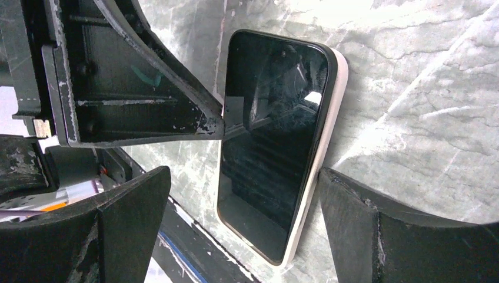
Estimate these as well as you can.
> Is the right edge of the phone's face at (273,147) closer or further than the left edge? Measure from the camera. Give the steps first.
Normal (right, down, forward): (-0.68, 0.26, -0.69)
Result: closer
